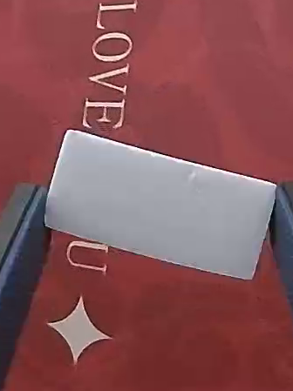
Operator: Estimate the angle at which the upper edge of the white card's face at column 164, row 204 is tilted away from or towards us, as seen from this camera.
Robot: 6° towards us
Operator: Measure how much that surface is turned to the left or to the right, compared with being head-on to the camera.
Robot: 0°
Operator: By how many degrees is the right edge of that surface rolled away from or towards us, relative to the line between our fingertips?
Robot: 1° towards us
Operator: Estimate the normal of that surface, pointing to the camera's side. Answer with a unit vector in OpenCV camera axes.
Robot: x=-0.03, y=0.08, z=-1.00
